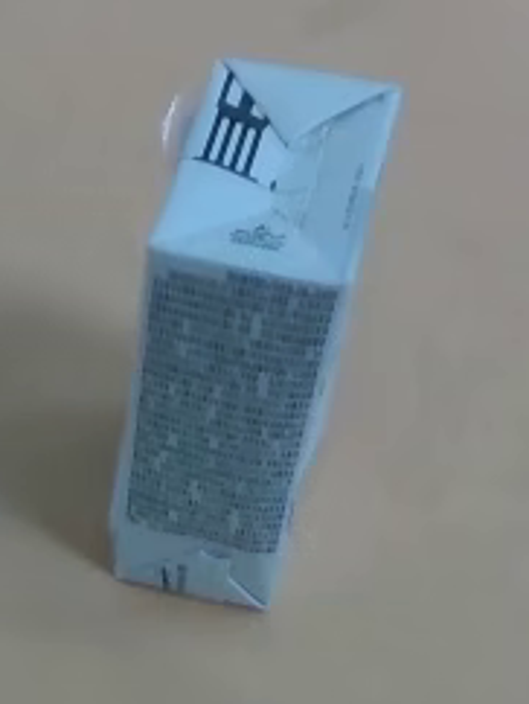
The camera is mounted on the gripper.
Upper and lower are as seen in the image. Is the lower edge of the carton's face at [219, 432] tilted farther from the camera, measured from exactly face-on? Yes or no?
yes
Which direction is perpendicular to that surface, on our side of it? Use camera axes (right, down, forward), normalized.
x=-0.20, y=0.67, z=-0.72
